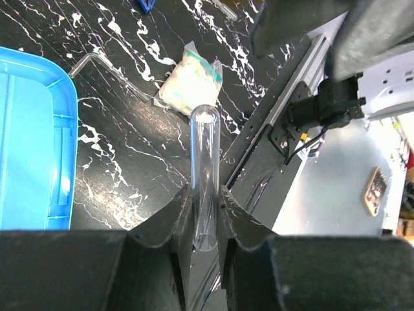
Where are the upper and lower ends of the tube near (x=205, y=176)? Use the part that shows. (x=205, y=105) and (x=205, y=251)
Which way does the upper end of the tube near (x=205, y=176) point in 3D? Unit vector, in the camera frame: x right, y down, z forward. [0.00, -0.91, -0.42]
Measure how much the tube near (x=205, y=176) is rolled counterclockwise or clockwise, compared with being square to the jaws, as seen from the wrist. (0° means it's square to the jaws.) 1 degree CCW
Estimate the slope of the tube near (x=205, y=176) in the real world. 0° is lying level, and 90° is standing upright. 29 degrees
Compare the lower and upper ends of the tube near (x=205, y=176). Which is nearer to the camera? Upper
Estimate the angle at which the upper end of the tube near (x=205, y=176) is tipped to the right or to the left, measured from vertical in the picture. 0 degrees
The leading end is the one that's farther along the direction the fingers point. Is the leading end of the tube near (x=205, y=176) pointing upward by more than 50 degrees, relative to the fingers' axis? Yes
